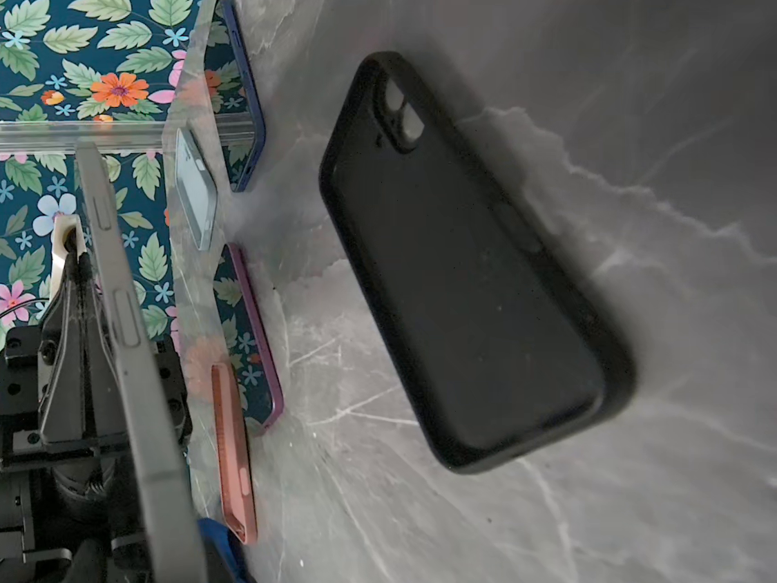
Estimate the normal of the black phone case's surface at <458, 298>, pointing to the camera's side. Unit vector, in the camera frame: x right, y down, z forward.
x=-0.82, y=0.06, z=-0.56
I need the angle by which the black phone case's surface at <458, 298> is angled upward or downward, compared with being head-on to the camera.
Down by 6 degrees
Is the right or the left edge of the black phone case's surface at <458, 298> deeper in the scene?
Left
